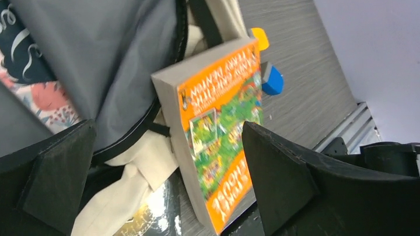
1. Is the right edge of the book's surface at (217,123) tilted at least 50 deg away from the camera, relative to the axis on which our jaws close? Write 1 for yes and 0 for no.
0
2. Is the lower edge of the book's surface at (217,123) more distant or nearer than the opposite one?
More distant.
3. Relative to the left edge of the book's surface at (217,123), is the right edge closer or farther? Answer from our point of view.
Farther.
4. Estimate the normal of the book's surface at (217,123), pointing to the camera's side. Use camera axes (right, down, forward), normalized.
x=0.76, y=0.22, z=-0.61
